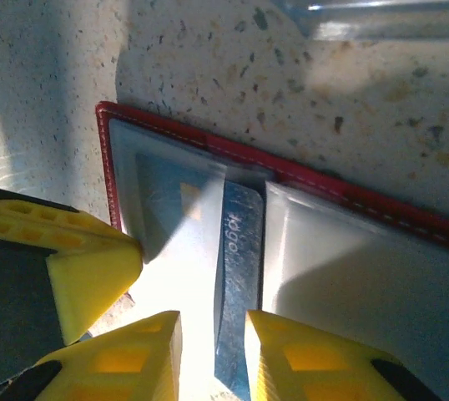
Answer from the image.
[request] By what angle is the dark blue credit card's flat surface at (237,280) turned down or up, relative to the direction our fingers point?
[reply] Down by 1°.
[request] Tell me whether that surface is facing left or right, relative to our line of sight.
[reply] Left.
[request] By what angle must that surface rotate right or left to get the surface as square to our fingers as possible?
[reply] Turn it right by 43°.
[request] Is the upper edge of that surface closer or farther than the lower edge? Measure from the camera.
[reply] Closer.
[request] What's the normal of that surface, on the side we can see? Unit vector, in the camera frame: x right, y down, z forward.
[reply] [-0.65, 0.34, -0.68]
